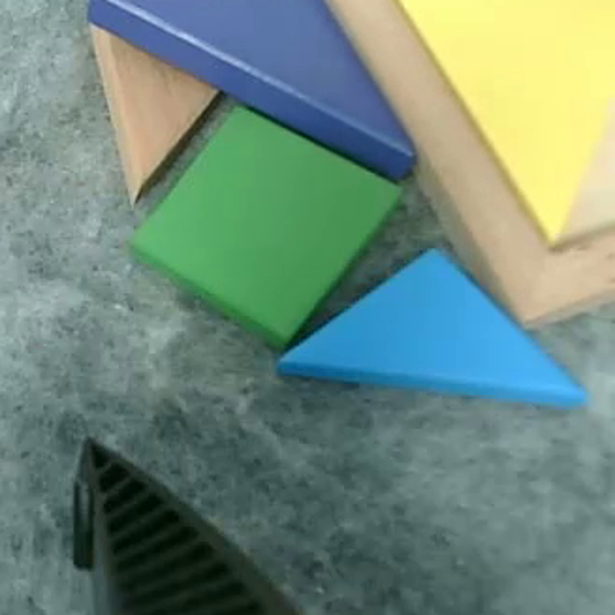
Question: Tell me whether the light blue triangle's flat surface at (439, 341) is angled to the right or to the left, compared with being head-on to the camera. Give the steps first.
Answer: Normal (right, down, forward): x=0.17, y=-0.28, z=-0.94
Result: Right

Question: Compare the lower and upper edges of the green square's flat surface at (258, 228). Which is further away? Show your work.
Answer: Normal (right, down, forward): x=0.14, y=-0.28, z=-0.95
Result: Upper

